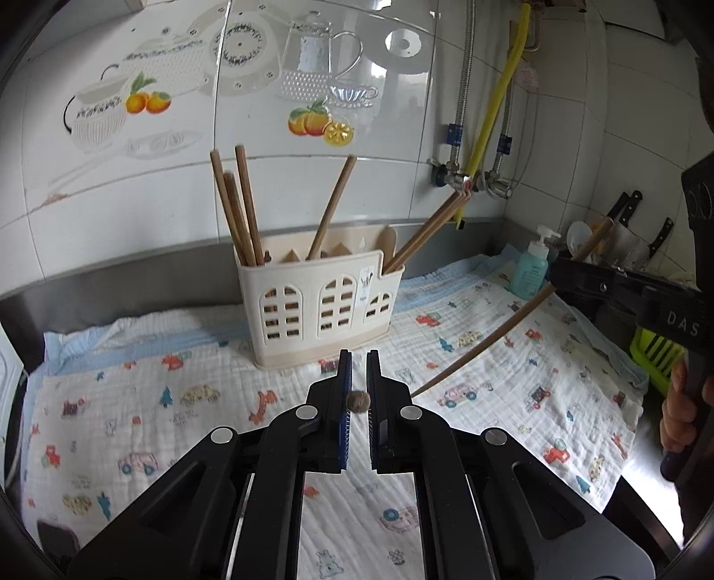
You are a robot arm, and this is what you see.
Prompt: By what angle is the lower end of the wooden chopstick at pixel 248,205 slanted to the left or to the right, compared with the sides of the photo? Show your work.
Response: Ends: lower 261,265; upper 239,144
Result: 10 degrees right

